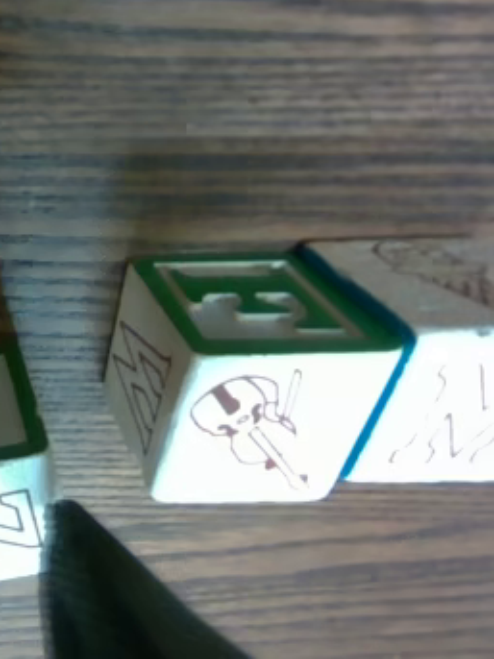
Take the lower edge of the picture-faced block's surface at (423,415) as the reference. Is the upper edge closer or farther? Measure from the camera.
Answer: closer
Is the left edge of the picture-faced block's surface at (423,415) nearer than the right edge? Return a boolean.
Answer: true
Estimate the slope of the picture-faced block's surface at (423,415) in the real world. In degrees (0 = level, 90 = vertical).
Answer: 1 degree
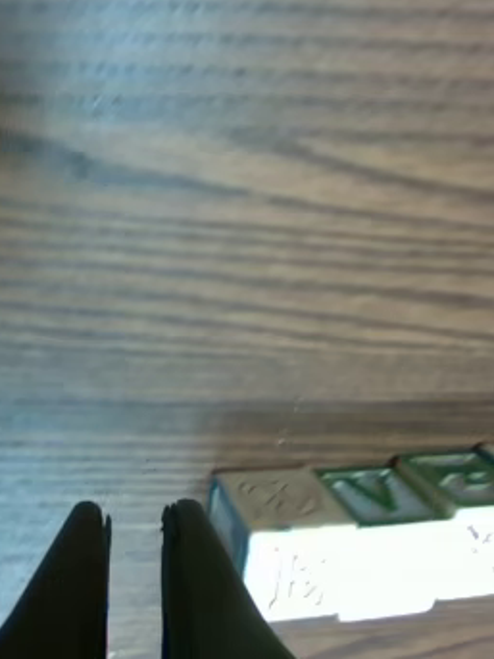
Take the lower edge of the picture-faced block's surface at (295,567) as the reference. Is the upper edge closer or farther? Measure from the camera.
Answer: closer
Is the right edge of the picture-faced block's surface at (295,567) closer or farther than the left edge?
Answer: farther
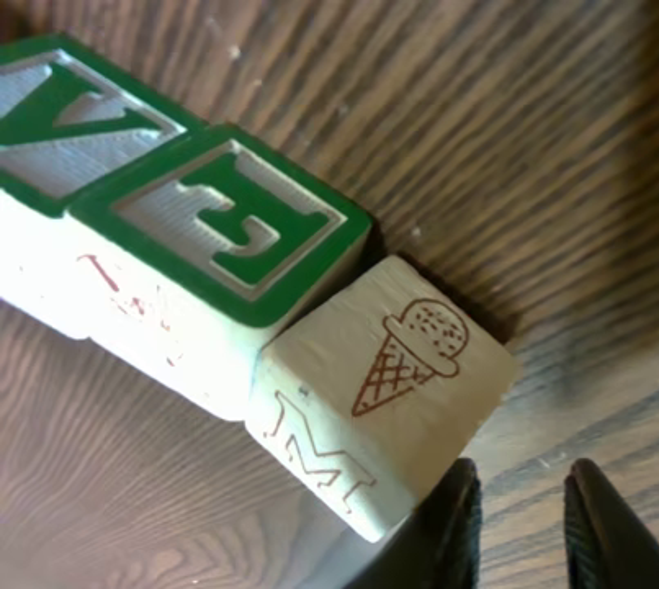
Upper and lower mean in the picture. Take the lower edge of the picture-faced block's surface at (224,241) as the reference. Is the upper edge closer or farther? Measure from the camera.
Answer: farther
